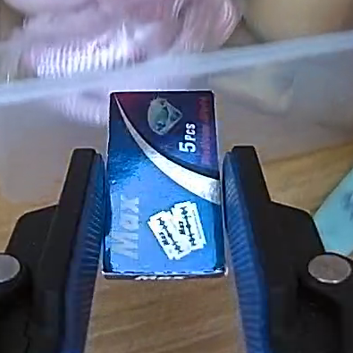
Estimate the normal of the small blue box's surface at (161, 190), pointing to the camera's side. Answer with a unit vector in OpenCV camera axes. x=0.04, y=-0.37, z=-0.93
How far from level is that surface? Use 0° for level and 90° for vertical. 12 degrees
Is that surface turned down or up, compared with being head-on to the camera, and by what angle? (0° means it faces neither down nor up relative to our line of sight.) 20 degrees up
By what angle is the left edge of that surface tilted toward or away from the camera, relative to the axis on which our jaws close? 1 degree toward
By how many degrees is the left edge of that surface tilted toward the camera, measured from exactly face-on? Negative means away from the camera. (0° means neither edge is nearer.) 1
